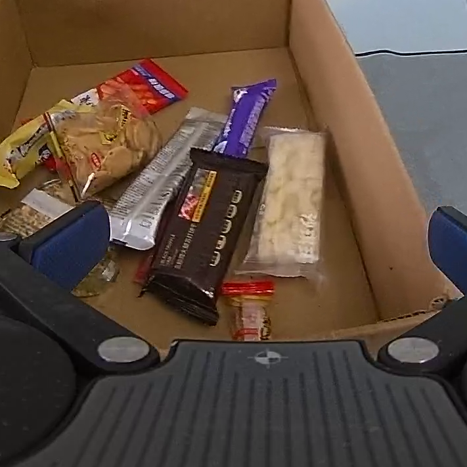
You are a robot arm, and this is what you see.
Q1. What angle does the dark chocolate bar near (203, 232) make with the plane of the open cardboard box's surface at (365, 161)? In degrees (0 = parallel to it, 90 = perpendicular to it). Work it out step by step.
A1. Ends: upper (234, 152); lower (172, 312)
Axis, lower to upper (right, down, forward): [0.29, -0.85, 0.44]
Other normal: [-0.99, 0.11, -0.05]
Result: 24°.

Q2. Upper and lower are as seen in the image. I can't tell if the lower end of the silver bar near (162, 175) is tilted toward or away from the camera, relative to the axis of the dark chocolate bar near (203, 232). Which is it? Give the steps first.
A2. Ends: lower (115, 245); upper (210, 106)
Axis, upper to lower (right, down, forward): [-0.30, 0.68, -0.66]
Other ends: lower (172, 312); upper (234, 152)
Other axis, upper to lower: [-0.29, 0.85, -0.44]
Result: Toward the camera.

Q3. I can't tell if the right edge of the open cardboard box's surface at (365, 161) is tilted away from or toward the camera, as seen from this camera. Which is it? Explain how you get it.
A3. Normal (right, down, forward): [-0.99, 0.11, -0.05]
Result: Toward the camera.

